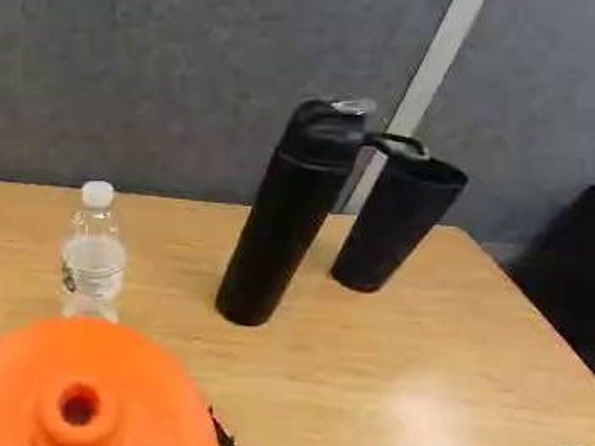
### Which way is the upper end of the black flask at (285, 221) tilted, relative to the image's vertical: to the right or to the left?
Right.

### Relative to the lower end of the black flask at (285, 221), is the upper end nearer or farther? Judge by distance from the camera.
Nearer.

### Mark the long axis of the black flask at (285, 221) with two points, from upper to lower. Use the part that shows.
(343, 97) and (236, 323)

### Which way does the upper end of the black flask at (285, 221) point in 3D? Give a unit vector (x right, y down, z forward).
x=0.35, y=-0.84, z=-0.41

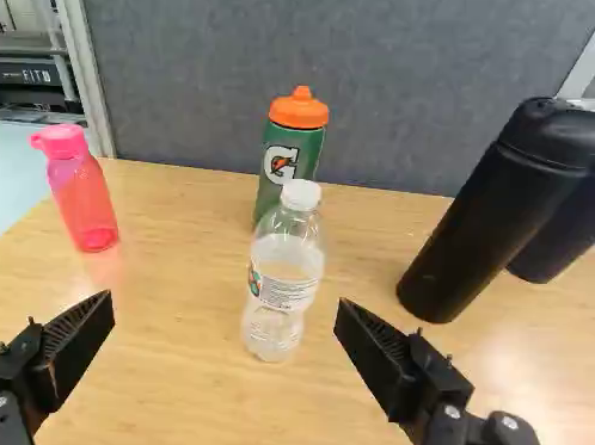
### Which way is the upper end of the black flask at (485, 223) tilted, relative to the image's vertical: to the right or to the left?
Right.

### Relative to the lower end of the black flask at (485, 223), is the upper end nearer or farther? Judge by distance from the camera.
Nearer.

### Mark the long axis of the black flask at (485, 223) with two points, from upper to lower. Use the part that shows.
(559, 100) and (422, 319)

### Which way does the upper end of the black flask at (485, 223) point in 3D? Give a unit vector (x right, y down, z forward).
x=0.14, y=-0.83, z=-0.54

